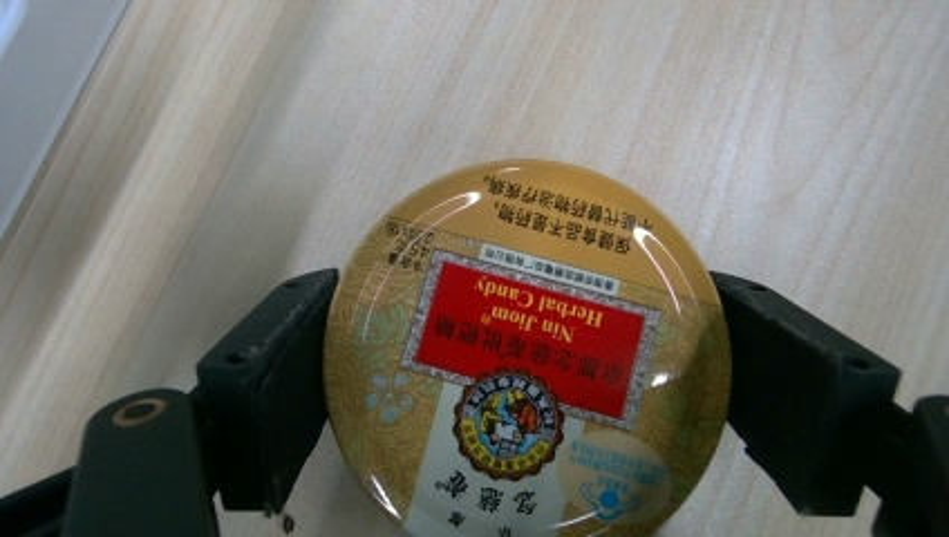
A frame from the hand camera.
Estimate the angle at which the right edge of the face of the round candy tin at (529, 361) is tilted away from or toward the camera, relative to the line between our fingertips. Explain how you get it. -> Normal (right, down, forward): x=0.01, y=-0.11, z=-0.99
Line between the fingertips: x=1.00, y=0.01, z=0.00
Result: 0°
